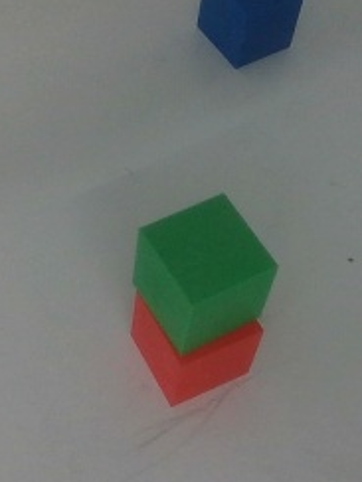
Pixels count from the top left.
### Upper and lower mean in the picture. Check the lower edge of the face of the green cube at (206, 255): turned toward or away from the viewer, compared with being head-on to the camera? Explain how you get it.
Normal (right, down, forward): [0.06, -0.51, -0.86]
Result: Toward the viewer

